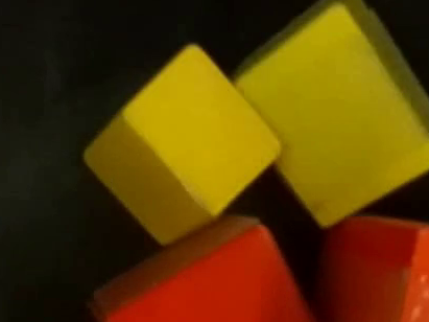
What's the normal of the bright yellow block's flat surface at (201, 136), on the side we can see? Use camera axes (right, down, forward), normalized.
[0.31, -0.07, -0.95]
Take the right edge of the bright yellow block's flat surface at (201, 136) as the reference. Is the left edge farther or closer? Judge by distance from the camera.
Closer.
